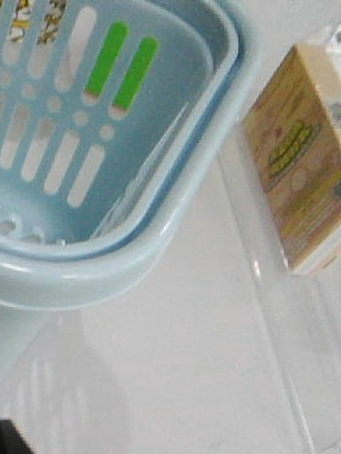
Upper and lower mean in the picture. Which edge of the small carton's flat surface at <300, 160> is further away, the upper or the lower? Upper.
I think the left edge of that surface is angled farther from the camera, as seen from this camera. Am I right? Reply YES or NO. YES
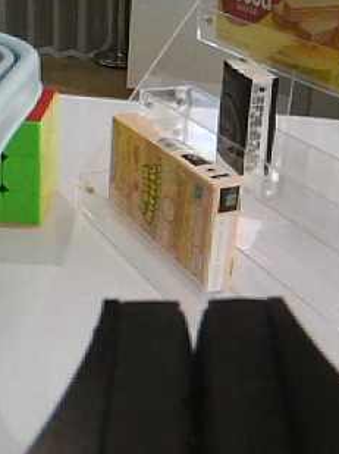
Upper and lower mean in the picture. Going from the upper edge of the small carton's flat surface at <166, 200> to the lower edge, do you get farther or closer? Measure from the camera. Farther.
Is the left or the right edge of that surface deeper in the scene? Left.
